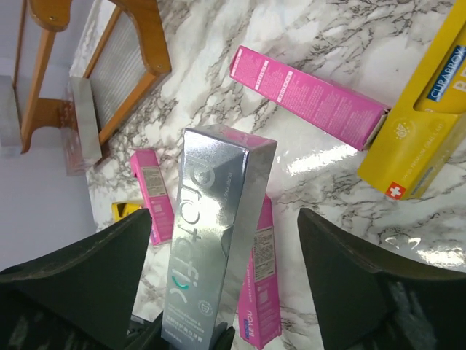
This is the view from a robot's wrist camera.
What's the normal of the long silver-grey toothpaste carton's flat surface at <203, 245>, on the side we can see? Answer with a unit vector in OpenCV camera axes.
[-0.50, 0.23, -0.84]
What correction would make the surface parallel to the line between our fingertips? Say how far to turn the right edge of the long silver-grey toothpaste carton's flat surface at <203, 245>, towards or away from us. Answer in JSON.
{"turn": "away", "degrees": 29}
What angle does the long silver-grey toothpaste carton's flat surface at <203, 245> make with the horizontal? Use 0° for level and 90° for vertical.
19 deg
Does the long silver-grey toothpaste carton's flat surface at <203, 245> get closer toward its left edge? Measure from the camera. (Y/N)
N
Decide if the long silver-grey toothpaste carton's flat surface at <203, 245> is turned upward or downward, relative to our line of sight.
down
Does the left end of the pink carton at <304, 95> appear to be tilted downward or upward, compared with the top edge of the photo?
up
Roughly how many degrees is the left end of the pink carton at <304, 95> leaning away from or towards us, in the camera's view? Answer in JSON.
{"direction": "away", "degrees": 36}
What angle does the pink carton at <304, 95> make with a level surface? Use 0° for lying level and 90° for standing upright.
0 deg
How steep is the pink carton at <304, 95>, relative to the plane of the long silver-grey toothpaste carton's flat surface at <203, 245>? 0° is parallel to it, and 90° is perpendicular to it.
19 deg
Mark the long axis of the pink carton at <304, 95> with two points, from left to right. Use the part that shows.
<233, 59> and <378, 132>
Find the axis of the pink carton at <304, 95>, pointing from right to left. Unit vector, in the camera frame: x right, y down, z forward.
[-0.61, -0.53, 0.59]
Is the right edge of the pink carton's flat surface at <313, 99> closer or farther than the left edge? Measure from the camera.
closer
